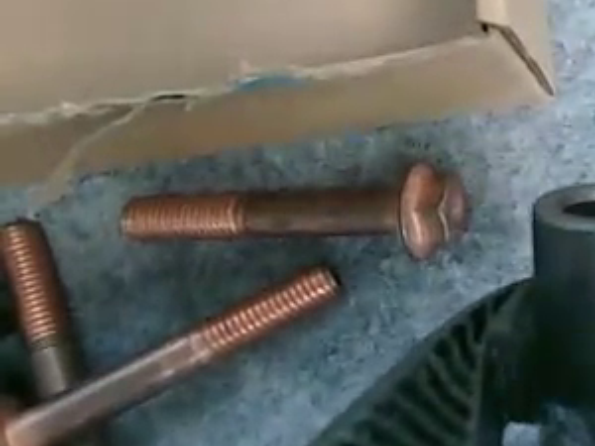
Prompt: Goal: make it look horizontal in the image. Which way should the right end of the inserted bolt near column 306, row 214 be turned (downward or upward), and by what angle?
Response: turn it down by 2 deg

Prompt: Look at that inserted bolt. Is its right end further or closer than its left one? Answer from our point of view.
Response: closer

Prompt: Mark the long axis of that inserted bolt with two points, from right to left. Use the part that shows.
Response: column 469, row 208 and column 121, row 221

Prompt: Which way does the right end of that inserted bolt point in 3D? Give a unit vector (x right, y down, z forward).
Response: (0.85, -0.02, -0.53)

